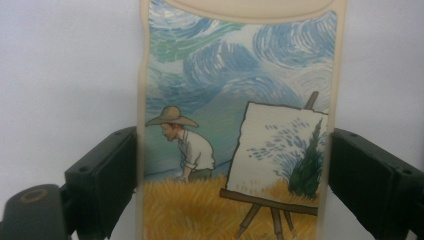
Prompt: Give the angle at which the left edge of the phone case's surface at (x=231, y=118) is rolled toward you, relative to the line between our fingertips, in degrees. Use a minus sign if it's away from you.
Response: 1

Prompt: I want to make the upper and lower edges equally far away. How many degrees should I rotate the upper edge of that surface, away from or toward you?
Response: turn it away from me by 2°

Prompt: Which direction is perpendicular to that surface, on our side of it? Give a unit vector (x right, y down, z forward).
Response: x=0.02, y=0.03, z=-1.00

